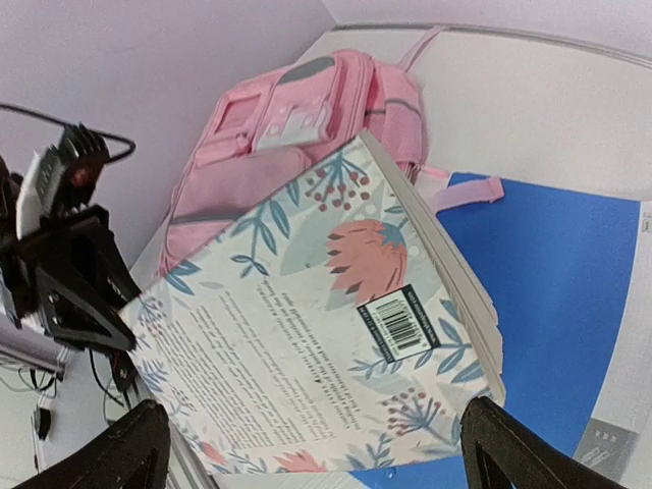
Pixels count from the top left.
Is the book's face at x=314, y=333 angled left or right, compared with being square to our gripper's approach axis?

left

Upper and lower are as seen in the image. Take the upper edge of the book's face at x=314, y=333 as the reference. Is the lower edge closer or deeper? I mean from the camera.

deeper

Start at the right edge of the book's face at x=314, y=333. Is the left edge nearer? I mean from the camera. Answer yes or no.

no

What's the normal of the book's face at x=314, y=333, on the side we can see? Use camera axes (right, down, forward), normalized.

[-0.36, 0.24, -0.90]

